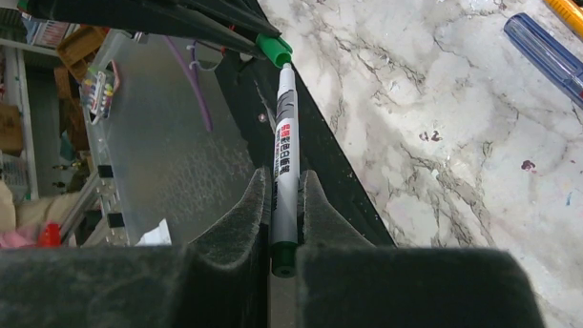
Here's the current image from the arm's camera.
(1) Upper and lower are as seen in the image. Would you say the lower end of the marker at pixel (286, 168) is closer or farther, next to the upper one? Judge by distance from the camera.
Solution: closer
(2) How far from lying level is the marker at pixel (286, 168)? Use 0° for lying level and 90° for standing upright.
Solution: 33 degrees
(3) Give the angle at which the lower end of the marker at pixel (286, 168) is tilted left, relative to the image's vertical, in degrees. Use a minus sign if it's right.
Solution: 1
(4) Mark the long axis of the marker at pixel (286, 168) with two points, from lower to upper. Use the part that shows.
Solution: (284, 277) and (288, 64)
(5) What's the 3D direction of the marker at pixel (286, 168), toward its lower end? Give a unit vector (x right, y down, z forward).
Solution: x=0.00, y=0.64, z=-0.77
